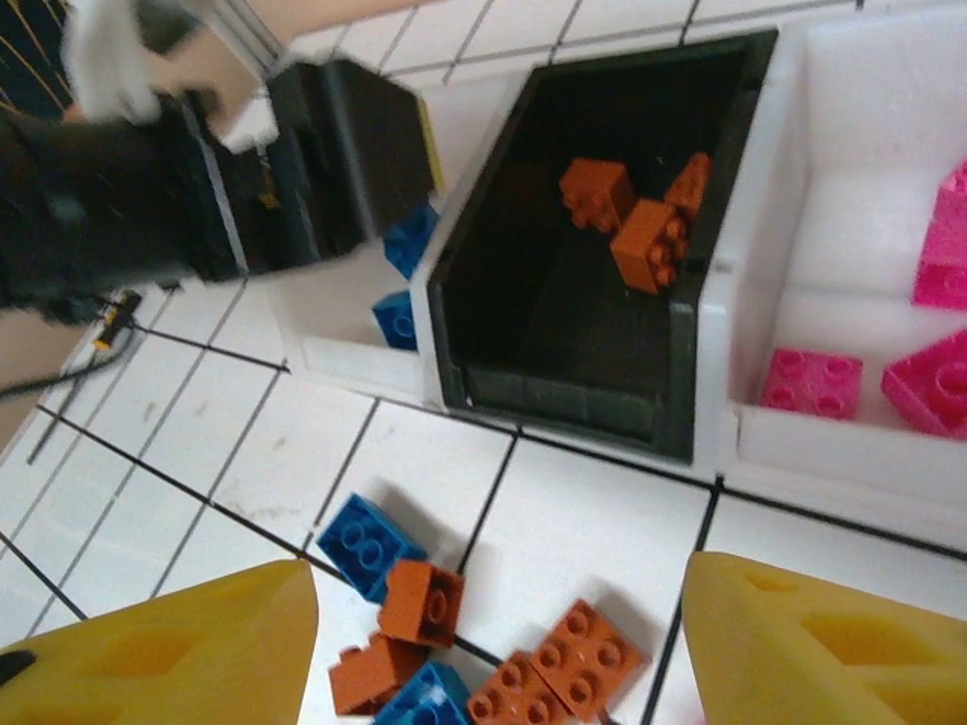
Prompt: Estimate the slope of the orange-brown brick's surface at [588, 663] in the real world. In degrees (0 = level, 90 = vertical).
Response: 3 deg

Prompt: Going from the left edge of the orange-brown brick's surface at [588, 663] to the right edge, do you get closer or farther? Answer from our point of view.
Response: closer

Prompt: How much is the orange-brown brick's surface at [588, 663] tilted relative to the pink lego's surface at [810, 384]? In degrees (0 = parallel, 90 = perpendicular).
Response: 2 deg

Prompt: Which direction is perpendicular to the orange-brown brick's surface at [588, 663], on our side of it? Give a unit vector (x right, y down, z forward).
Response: [-0.41, -0.50, -0.76]

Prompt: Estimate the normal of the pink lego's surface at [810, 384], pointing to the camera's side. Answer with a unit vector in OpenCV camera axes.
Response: [-0.38, -0.49, -0.78]

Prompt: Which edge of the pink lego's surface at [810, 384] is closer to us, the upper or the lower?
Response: the lower edge

